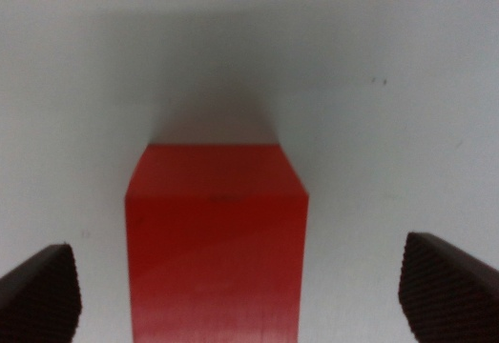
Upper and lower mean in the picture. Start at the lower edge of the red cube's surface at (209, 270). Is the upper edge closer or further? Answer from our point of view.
Closer.
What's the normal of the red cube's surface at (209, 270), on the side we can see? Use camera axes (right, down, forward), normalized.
(0.13, 0.28, -0.95)
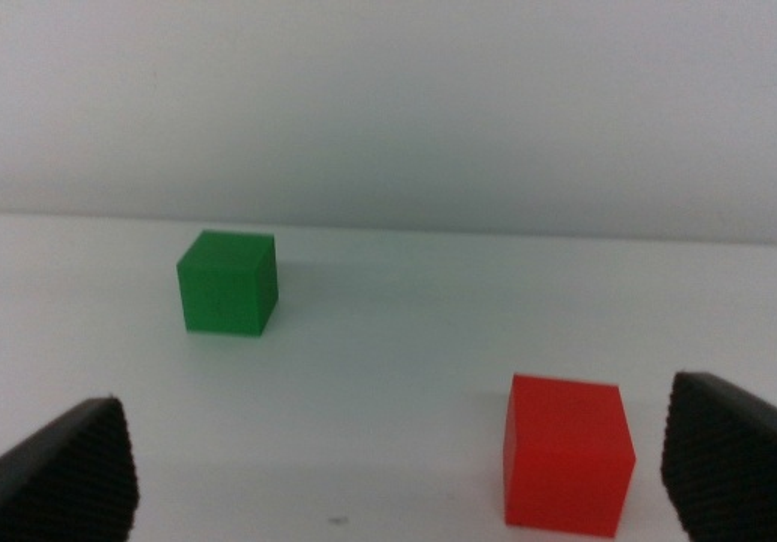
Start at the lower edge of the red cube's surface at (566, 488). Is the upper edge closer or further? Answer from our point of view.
Closer.
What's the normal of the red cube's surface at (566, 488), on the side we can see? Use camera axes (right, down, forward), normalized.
(-0.13, 0.55, -0.83)
